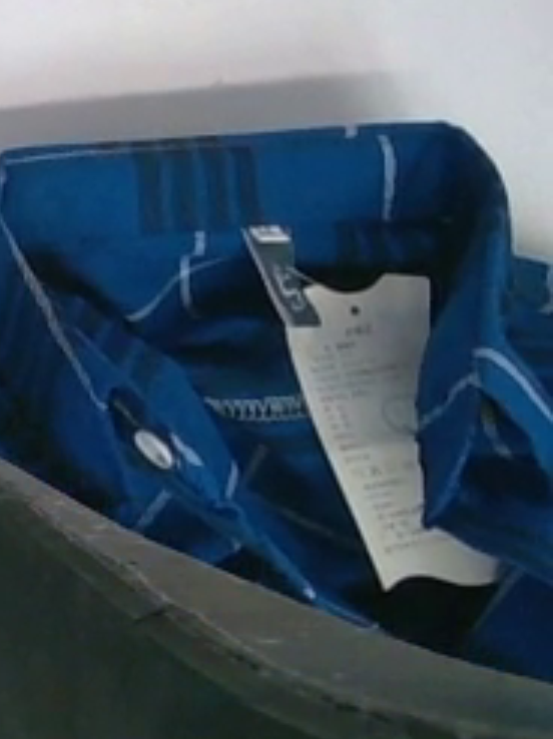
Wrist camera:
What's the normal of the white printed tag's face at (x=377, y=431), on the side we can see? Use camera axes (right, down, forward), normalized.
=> x=0.39, y=-0.30, z=-0.87
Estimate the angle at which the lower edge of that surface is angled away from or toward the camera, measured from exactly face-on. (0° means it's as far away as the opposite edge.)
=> toward the camera by 17°
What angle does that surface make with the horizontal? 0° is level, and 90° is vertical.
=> 15°
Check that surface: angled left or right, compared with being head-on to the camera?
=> right
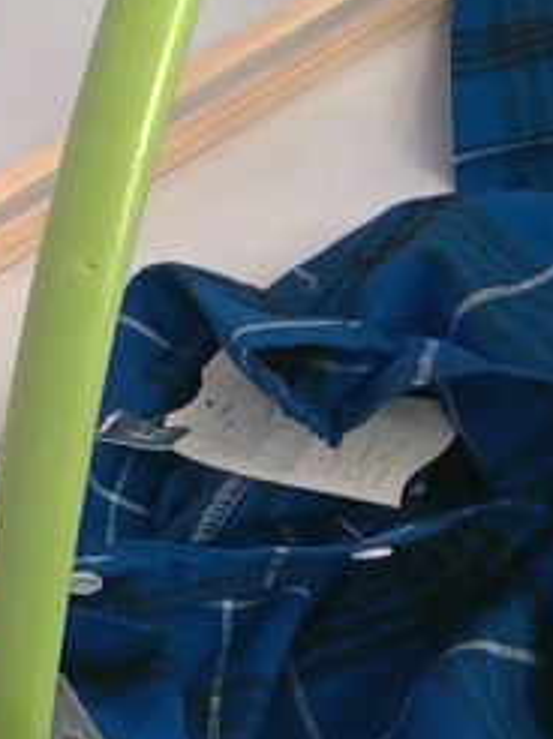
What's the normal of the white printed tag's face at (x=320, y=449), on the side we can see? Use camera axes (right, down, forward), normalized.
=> x=-0.31, y=-0.59, z=-0.75
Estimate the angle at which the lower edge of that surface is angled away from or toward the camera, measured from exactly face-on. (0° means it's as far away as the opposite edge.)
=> toward the camera by 34°
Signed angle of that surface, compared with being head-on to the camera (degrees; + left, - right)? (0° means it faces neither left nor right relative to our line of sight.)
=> 19
